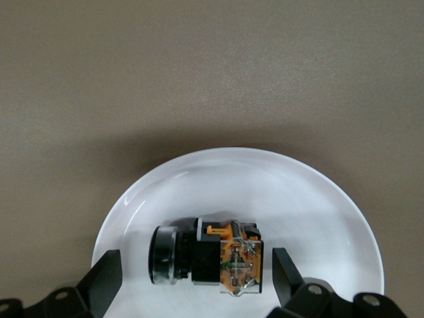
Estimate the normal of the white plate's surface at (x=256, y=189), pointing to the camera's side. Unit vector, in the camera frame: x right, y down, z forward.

(-0.05, 0.16, -0.99)

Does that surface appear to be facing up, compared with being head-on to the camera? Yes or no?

No.

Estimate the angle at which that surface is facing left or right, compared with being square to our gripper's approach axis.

3° left.

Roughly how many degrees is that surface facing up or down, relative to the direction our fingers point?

3° down.

